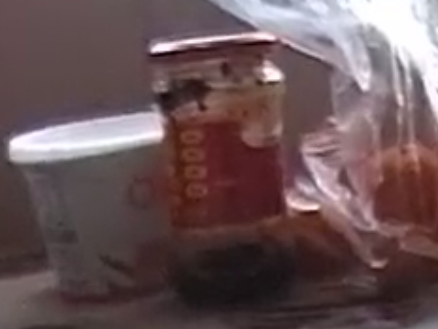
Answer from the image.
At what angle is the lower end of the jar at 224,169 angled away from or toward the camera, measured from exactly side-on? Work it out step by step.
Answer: Ends: lower 233,303; upper 217,35
Axis, upper to lower (right, down, forward): [0.07, 0.98, 0.16]
Result: 10° away from the camera
